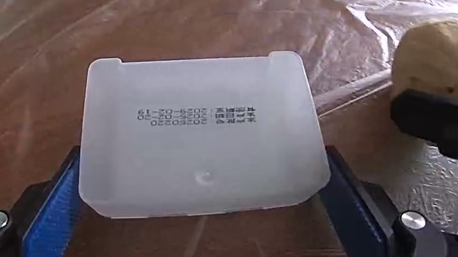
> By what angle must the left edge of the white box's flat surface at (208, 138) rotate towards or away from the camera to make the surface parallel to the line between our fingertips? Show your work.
Normal (right, down, forward): x=0.10, y=-0.36, z=-0.93
Line between the fingertips: x=1.00, y=0.00, z=0.09
Result: Turn it away from the camera by 1 degree
